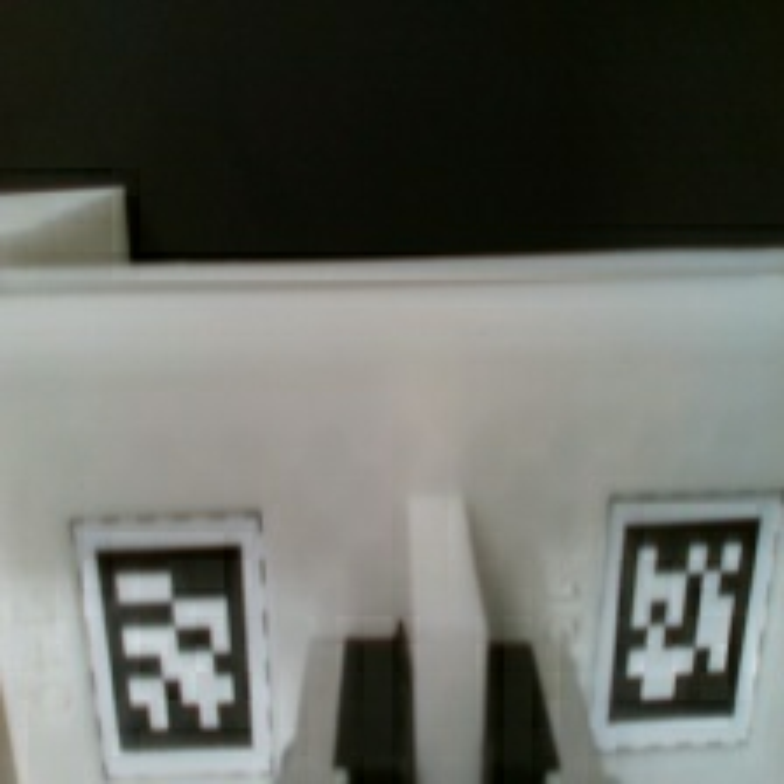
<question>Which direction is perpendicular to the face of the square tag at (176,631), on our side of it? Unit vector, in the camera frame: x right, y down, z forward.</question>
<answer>[0.02, 0.35, -0.94]</answer>
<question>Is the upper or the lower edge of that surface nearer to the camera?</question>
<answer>upper</answer>
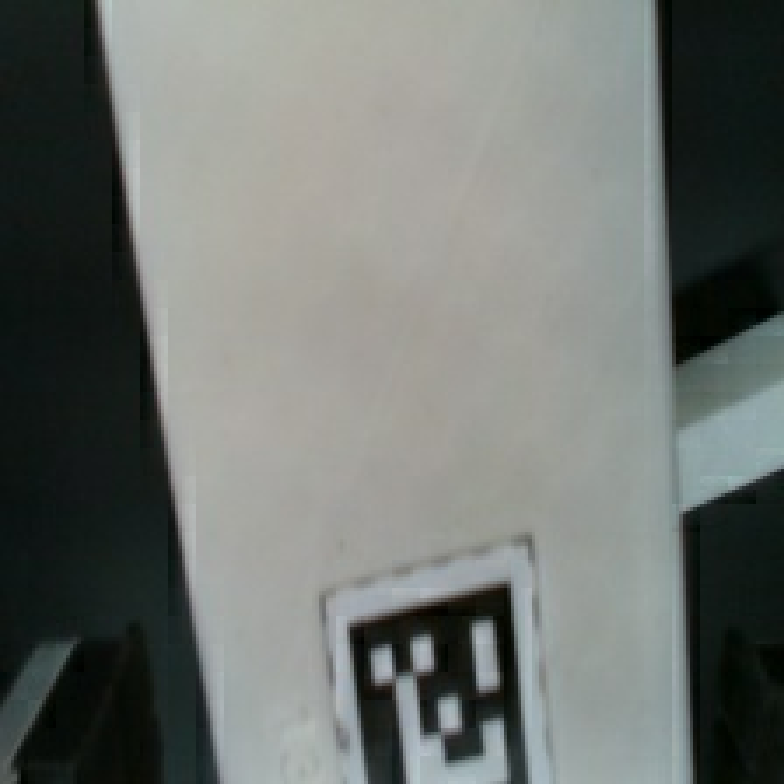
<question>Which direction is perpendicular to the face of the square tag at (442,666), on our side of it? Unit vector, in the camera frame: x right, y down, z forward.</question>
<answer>[-0.09, 0.35, -0.93]</answer>
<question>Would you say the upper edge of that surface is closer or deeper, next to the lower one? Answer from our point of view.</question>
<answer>closer</answer>
